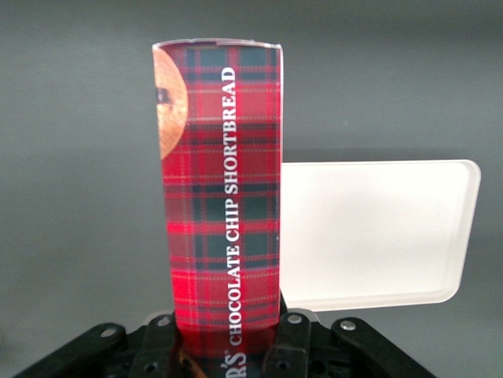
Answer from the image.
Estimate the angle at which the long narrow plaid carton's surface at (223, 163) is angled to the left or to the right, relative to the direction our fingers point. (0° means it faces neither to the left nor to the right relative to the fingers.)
To the right by 3 degrees.
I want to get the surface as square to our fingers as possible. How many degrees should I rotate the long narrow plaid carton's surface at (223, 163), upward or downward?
Turn it upward by 4 degrees.
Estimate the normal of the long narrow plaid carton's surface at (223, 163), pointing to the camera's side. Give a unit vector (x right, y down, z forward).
x=0.06, y=0.22, z=-0.97
